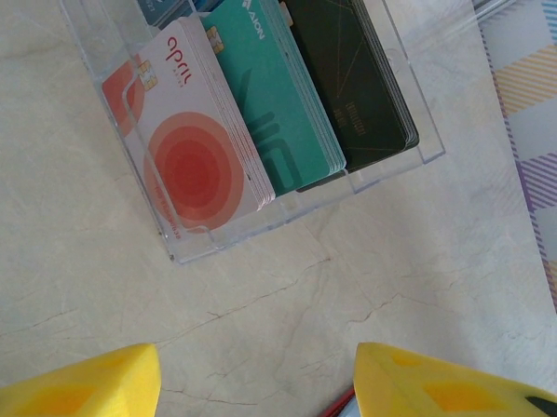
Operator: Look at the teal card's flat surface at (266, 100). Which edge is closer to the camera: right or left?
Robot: Right.
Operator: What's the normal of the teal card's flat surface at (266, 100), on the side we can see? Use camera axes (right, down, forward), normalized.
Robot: x=-0.38, y=0.20, z=-0.90
